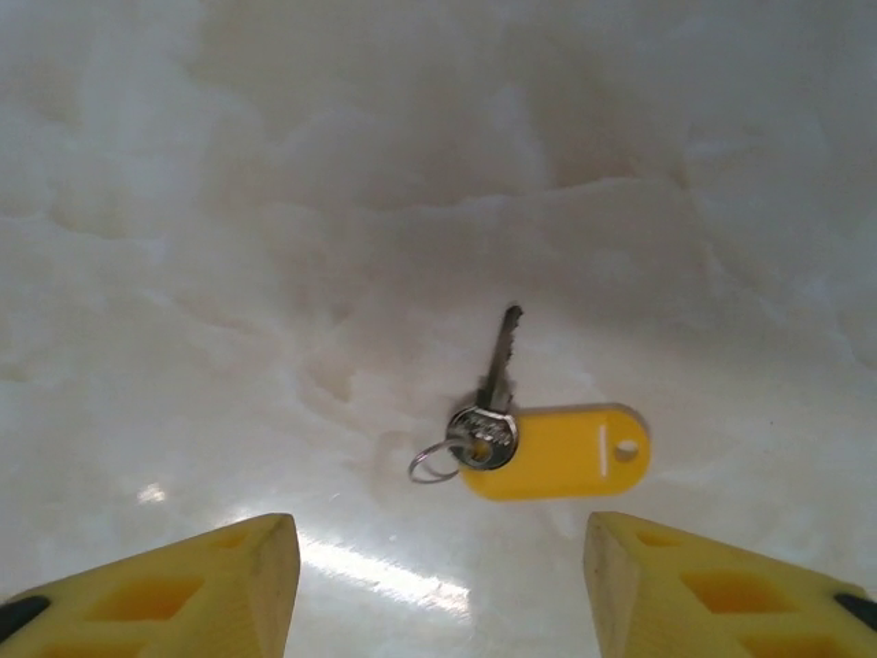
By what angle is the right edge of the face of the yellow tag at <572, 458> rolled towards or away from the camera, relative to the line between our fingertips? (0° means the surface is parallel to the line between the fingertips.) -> 2° towards.
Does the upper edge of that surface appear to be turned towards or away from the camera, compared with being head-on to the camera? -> Towards.
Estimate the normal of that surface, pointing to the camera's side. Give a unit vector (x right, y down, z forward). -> [-0.03, 0.13, -0.99]
